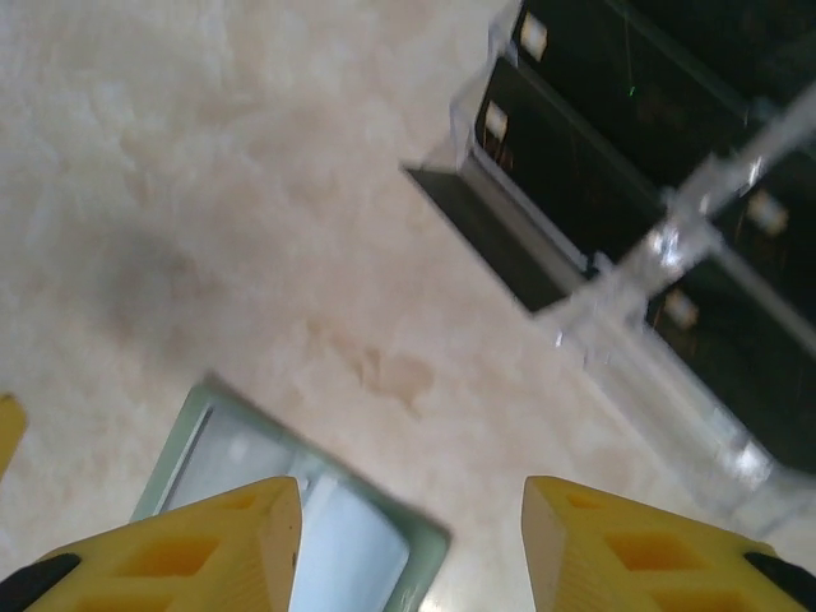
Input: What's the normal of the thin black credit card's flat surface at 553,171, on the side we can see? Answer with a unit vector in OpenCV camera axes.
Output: [-0.80, 0.51, -0.30]
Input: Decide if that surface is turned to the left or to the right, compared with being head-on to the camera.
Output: To the left
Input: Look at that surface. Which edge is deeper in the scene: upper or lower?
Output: The lower edge
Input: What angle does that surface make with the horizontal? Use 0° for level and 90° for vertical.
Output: 64°
